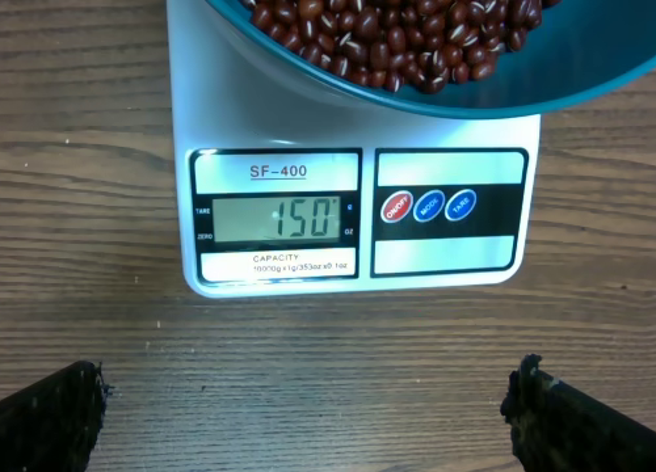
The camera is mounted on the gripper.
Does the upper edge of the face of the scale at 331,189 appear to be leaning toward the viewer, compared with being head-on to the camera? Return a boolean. True
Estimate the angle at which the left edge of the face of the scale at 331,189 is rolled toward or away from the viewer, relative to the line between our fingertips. 7 degrees toward the viewer.
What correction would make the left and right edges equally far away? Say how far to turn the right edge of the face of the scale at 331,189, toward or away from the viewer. Turn it 10 degrees toward the viewer.
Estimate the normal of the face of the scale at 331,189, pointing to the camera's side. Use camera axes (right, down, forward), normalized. [0.16, 0.24, -0.96]
